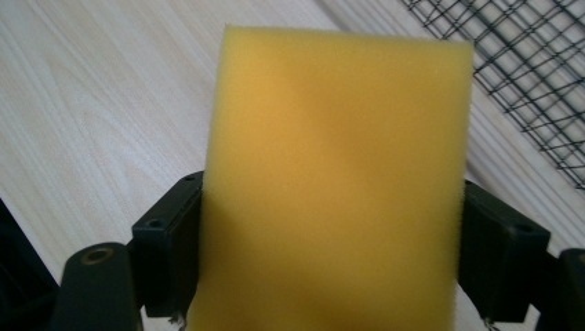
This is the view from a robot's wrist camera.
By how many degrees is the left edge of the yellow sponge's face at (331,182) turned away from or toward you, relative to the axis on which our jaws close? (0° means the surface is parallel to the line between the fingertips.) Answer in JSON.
{"direction": "away", "degrees": 4}
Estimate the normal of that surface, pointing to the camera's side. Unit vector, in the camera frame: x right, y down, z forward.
x=-0.06, y=0.01, z=-1.00
